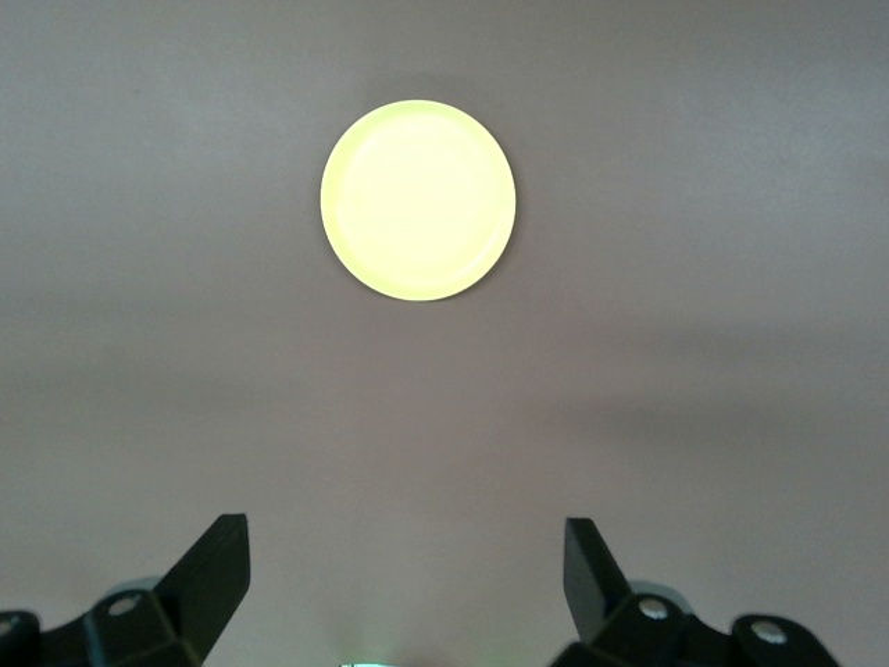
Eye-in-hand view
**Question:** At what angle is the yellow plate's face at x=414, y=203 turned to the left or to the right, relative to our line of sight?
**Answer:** 6° left

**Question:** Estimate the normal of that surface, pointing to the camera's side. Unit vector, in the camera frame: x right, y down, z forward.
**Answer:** (-0.04, 0.23, -0.97)

